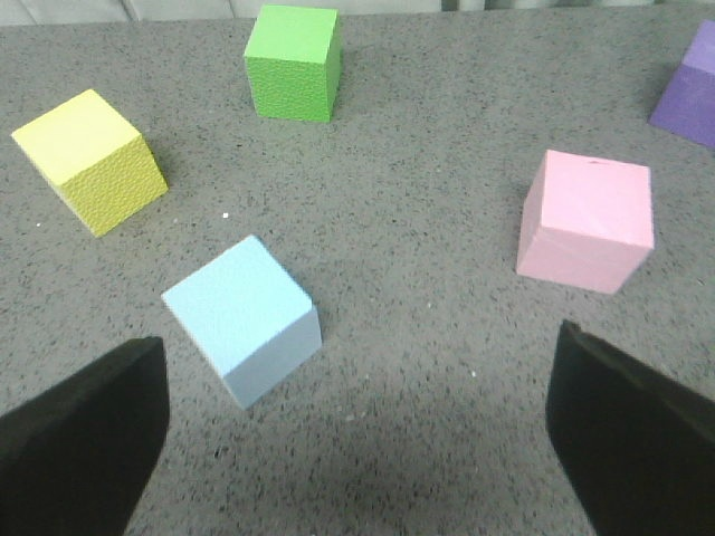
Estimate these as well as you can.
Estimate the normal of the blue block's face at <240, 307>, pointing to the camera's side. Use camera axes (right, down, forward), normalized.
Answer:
x=-0.01, y=-0.50, z=-0.87
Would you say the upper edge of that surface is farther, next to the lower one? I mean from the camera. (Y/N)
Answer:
Y
